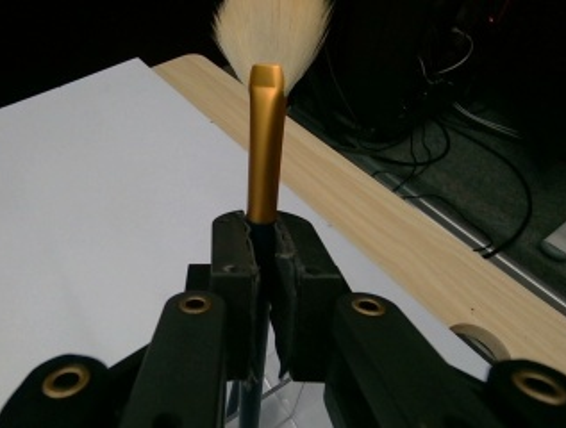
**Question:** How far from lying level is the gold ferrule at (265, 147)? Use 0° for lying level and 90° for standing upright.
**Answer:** 64°

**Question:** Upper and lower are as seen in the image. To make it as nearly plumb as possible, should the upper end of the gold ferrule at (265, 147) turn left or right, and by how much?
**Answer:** turn it 1° left

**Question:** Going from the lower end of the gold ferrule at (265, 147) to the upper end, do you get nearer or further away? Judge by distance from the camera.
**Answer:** nearer

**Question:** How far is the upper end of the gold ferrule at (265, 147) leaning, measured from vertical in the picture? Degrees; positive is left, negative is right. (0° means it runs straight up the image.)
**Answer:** -3

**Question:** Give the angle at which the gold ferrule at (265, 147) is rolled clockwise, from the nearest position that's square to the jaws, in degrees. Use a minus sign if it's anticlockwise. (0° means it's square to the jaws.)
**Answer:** 0

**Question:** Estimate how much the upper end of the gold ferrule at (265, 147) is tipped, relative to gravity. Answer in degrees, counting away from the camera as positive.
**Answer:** 26

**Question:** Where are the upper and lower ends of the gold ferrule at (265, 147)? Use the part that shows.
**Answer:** (270, 65) and (261, 224)

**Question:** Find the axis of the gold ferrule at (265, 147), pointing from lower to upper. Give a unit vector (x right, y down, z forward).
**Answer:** [0.07, -0.91, -0.42]

